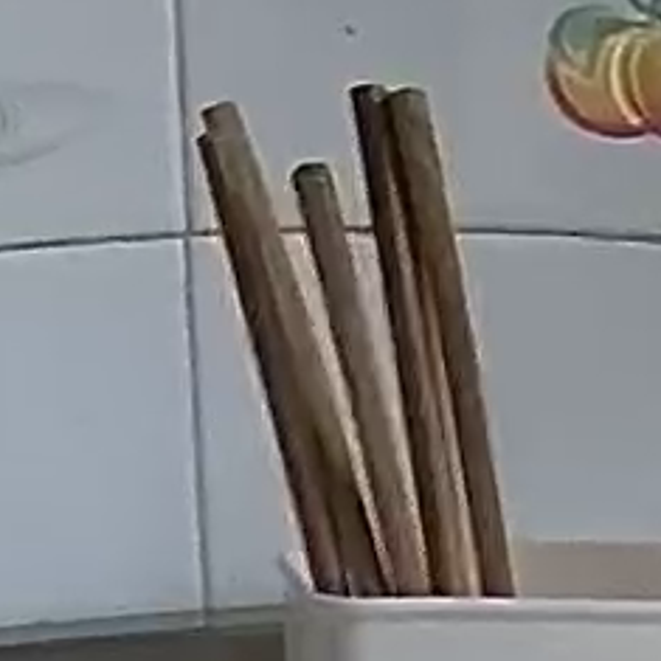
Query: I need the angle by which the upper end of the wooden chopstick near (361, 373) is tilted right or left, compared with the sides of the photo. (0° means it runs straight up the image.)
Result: 13 degrees left
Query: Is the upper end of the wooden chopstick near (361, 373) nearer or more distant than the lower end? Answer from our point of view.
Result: nearer
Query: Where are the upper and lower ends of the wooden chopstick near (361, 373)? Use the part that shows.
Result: (310, 162) and (408, 588)
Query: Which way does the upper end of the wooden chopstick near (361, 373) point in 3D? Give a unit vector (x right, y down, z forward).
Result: [-0.21, -0.94, -0.27]
